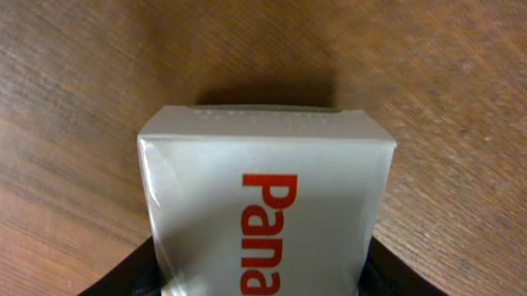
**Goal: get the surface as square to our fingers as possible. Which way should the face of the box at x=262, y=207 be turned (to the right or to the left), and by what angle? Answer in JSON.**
{"turn": "left", "degrees": 1}

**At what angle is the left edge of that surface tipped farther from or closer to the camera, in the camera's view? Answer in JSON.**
{"direction": "closer", "degrees": 1}

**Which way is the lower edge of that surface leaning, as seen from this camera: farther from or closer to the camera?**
farther

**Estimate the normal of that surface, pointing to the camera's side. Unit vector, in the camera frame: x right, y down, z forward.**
x=0.02, y=0.41, z=-0.91

